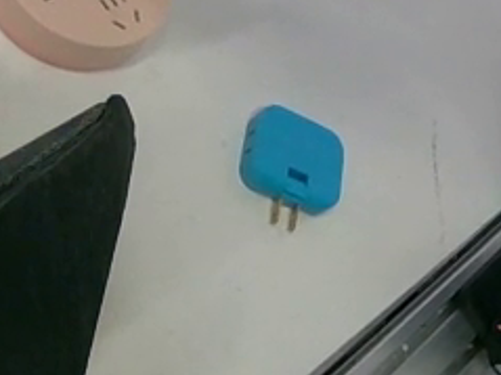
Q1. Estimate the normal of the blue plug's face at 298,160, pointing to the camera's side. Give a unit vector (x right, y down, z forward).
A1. [0.51, -0.32, -0.80]

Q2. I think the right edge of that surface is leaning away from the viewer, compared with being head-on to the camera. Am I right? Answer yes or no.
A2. Yes.

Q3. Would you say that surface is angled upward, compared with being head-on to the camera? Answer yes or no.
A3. Yes.

